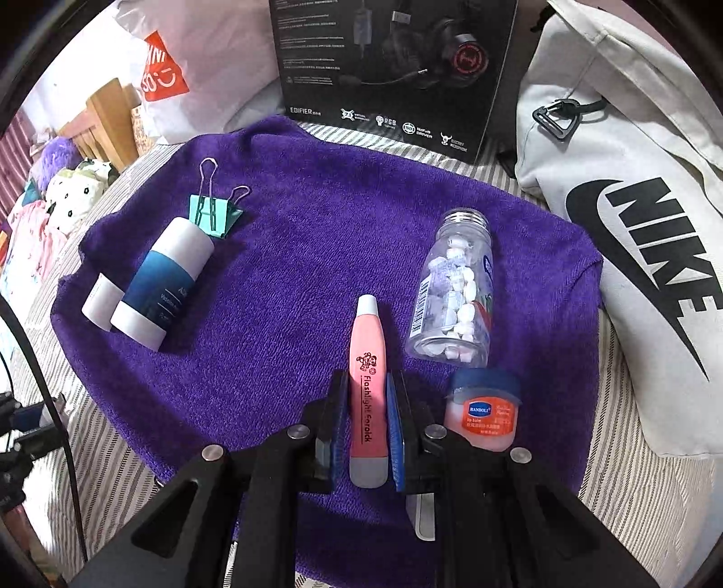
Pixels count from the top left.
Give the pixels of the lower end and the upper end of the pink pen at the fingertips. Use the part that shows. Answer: (369, 487) and (367, 294)
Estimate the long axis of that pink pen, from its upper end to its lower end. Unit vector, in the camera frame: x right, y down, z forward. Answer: x=0.00, y=0.88, z=-0.48
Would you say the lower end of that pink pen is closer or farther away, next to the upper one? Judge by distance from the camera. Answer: Closer
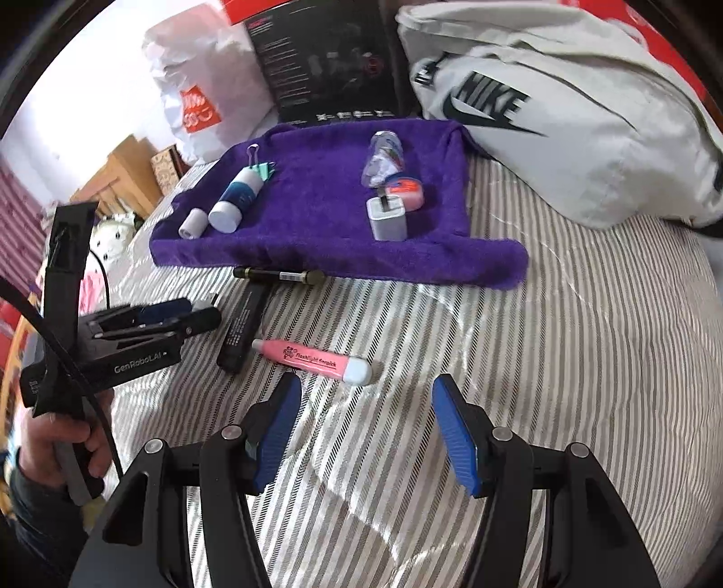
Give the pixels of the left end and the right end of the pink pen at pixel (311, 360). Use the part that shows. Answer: (252, 343) and (371, 375)
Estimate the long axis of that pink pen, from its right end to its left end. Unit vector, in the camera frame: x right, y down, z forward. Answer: x=-0.94, y=-0.15, z=0.31
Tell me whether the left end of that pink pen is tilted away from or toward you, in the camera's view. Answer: Away
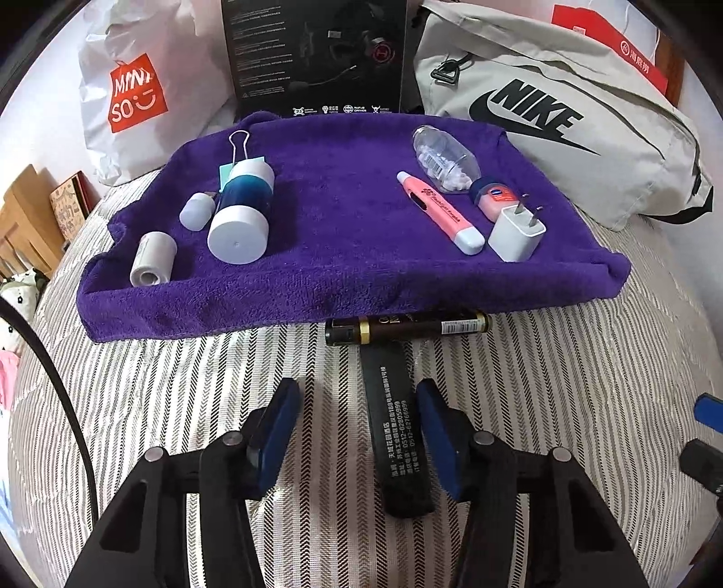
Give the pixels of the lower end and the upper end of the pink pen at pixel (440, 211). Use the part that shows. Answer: (478, 252) and (399, 172)
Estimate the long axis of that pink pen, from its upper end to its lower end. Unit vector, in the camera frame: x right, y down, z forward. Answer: x=0.45, y=0.75, z=-0.48
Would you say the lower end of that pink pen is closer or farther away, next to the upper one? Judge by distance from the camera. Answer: Closer
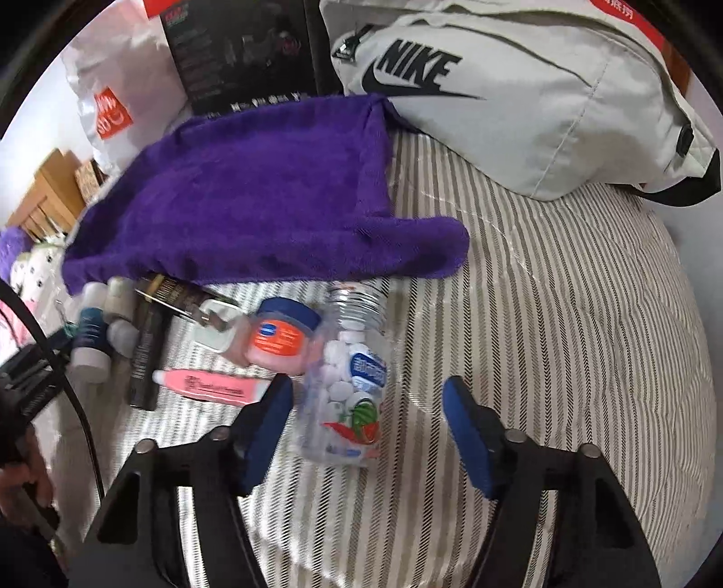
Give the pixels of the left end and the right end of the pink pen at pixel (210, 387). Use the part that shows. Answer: (152, 376) and (268, 395)
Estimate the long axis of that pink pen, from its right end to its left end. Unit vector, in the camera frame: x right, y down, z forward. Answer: x=-1.00, y=0.00, z=0.08
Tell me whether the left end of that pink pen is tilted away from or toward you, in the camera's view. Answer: Away
